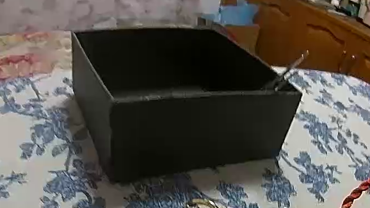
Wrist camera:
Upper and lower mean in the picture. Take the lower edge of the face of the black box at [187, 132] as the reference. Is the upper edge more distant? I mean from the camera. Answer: no
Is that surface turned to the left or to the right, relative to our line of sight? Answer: to the right
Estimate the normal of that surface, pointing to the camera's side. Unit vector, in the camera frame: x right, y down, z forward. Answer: (0.40, 0.50, -0.77)
